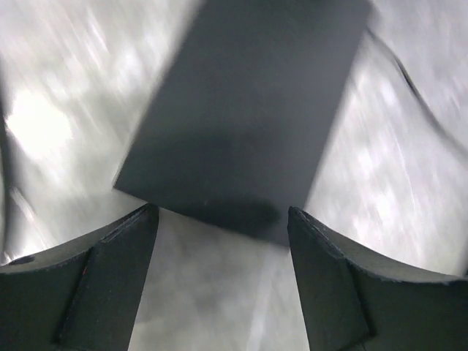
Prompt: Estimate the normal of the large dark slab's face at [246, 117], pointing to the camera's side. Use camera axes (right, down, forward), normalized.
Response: (0.40, 0.07, -0.91)

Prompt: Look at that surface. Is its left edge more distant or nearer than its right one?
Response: nearer

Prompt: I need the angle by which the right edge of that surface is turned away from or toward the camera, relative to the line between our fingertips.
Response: away by 24 degrees

